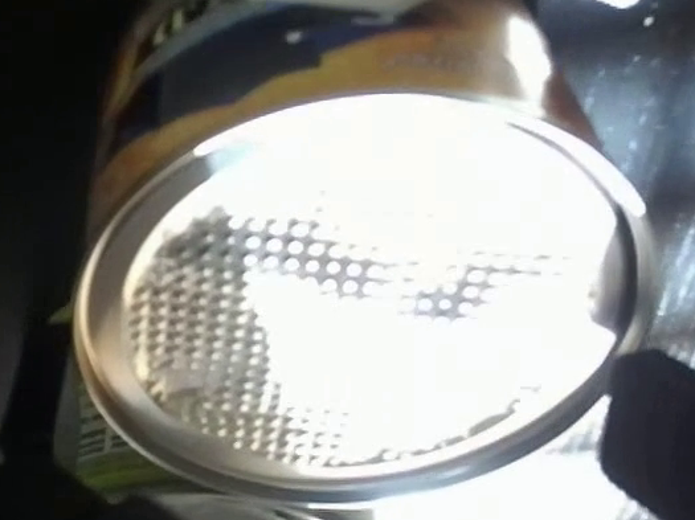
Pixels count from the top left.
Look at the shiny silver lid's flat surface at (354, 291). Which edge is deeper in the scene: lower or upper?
Lower.
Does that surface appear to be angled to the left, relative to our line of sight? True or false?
False.
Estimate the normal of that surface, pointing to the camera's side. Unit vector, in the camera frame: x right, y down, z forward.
[0.13, 0.58, -0.80]
